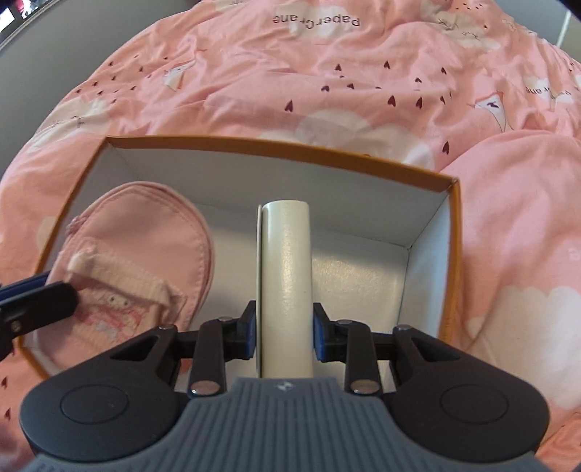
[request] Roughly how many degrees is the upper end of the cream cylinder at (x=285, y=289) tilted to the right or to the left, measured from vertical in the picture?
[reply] To the left by 2 deg.
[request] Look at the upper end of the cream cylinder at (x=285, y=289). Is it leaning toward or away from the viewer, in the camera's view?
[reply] Away from the viewer.
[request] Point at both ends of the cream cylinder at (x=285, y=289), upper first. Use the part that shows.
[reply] (x=282, y=200) and (x=288, y=378)
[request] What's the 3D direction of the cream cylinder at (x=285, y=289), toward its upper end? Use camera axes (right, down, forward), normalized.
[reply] (-0.04, -0.93, 0.37)
